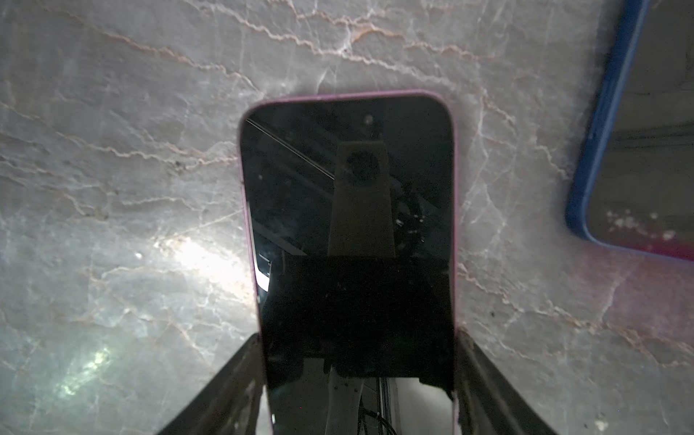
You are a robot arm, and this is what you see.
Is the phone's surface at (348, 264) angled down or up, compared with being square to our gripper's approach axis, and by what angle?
up by 21°
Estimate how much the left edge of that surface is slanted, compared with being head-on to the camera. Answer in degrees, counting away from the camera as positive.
3
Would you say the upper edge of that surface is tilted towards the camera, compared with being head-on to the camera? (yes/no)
yes
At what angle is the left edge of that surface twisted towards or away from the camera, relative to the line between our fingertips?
away from the camera by 1°
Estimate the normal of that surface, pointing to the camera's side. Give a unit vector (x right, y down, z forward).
[-0.06, 0.13, -0.99]
